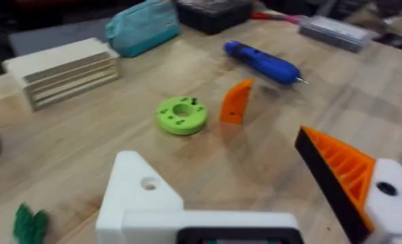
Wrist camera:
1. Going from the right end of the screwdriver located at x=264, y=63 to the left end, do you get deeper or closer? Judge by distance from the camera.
deeper
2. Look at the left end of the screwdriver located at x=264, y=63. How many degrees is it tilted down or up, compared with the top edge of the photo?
26 degrees up
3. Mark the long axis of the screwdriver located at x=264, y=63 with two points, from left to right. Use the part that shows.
x=224, y=44 and x=306, y=84
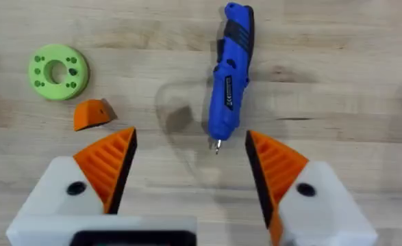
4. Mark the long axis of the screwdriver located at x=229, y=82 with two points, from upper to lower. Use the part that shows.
x=244, y=4 and x=215, y=153
